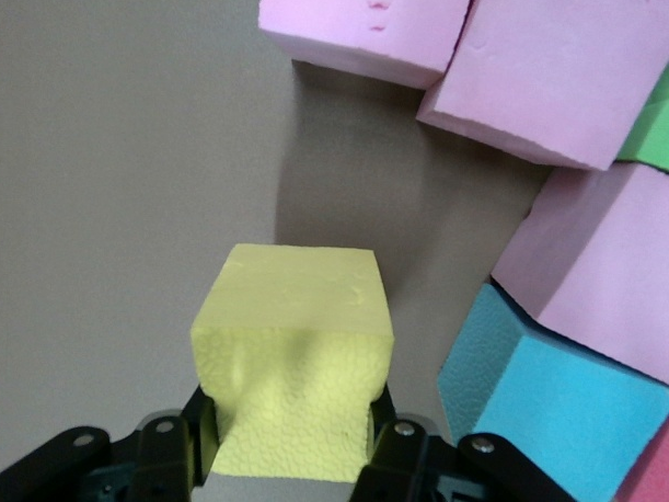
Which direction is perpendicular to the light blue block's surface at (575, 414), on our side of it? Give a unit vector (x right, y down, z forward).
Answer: x=-0.09, y=0.24, z=-0.97
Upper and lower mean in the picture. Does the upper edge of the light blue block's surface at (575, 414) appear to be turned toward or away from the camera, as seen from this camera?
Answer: toward
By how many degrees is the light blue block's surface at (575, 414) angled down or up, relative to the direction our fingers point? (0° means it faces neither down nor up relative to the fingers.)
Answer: 8 degrees down
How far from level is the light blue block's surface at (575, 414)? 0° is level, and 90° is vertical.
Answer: 2 degrees
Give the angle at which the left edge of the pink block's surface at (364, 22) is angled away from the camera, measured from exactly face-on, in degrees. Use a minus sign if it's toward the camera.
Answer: 0
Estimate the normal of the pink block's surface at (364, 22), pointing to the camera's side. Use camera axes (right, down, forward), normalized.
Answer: x=-0.06, y=0.28, z=-0.96
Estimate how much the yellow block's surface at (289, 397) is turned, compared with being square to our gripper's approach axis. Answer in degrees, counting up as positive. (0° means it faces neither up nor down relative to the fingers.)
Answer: -17
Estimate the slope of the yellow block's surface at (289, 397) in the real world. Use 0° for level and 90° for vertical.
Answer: 9 degrees
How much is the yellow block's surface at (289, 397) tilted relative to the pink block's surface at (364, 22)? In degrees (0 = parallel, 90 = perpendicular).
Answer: 7 degrees
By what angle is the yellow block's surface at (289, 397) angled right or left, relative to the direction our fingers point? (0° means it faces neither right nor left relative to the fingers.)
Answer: 2 degrees left
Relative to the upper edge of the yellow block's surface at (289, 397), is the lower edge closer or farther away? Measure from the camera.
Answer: farther away
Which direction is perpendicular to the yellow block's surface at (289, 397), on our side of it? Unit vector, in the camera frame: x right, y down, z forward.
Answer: x=0.00, y=0.39, z=-0.92
